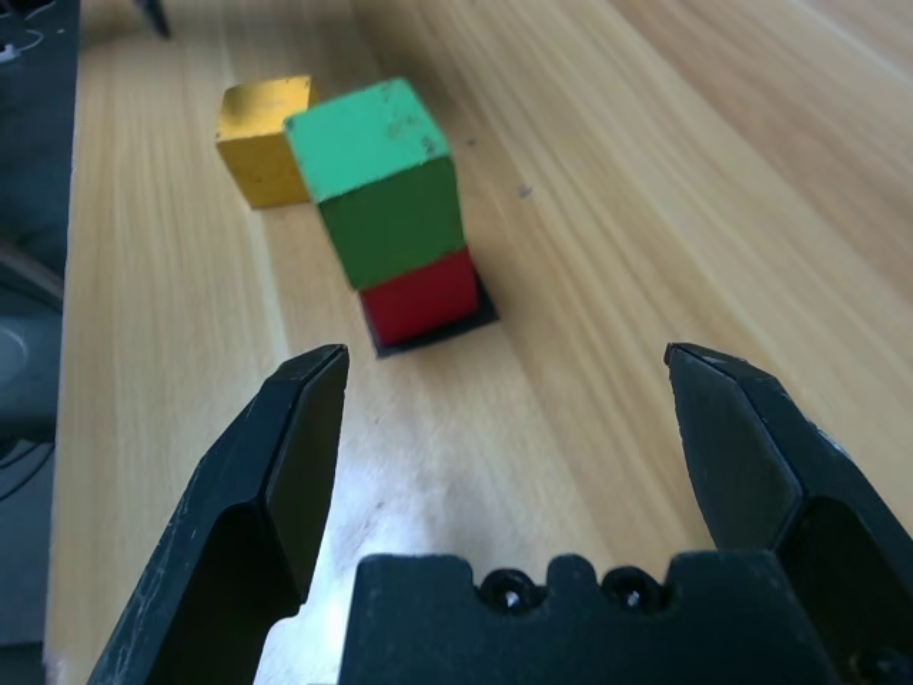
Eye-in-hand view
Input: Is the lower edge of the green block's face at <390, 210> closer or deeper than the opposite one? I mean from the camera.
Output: deeper
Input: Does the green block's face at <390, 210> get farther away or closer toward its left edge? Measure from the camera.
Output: closer
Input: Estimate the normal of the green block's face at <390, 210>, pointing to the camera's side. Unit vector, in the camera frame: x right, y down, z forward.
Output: [0.37, 0.76, -0.53]
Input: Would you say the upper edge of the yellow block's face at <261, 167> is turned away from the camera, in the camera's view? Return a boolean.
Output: false
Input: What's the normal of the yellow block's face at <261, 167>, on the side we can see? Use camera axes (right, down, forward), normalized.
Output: [0.11, 0.79, -0.60]
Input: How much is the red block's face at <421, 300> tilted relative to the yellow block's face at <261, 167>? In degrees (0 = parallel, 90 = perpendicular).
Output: 14 degrees
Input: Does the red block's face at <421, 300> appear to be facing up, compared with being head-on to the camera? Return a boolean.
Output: false
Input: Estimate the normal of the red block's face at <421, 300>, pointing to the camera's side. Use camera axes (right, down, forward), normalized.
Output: [0.35, 0.76, -0.55]
